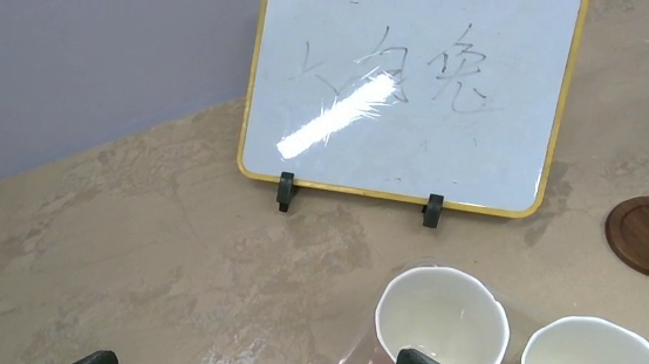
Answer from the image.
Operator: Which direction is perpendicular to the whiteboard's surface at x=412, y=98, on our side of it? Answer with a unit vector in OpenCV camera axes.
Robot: x=-0.15, y=-0.15, z=-0.98
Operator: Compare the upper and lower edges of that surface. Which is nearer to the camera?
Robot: Lower.
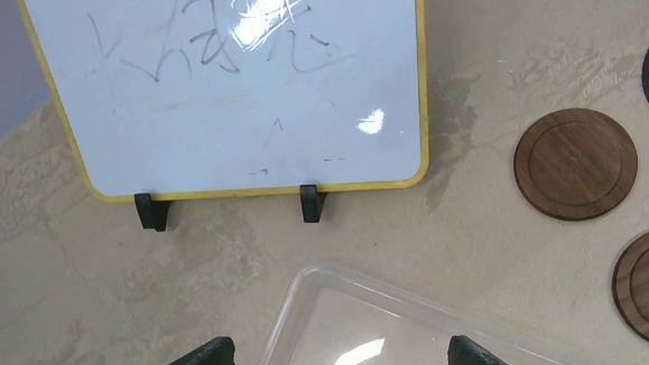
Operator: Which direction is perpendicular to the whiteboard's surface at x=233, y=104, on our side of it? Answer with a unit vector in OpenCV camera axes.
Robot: x=-0.23, y=0.25, z=-0.94
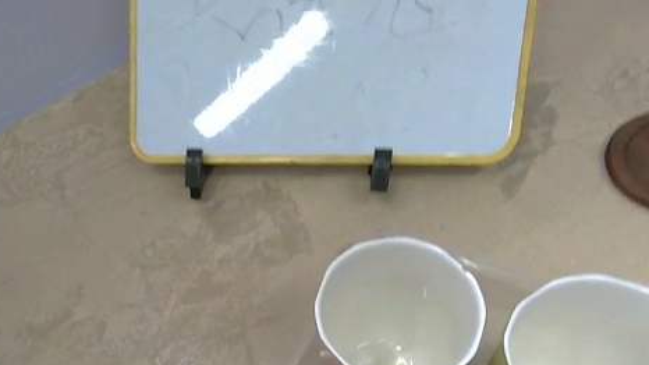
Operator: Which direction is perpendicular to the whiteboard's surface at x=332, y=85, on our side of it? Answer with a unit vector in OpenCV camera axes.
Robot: x=-0.06, y=-0.09, z=-0.99
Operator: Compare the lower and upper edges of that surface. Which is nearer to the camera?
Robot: Lower.
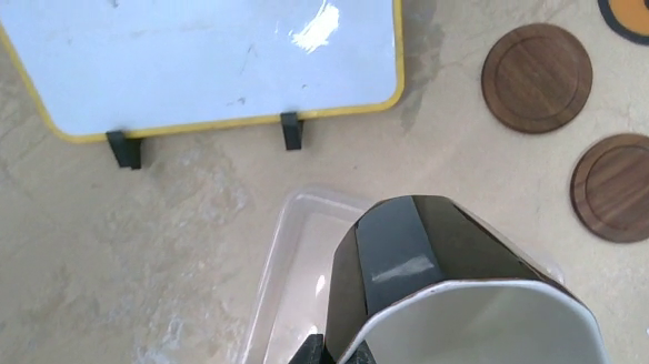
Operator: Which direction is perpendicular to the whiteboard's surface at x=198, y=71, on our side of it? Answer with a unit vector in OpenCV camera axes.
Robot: x=-0.08, y=0.41, z=-0.91
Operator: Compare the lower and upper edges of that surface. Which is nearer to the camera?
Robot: Upper.
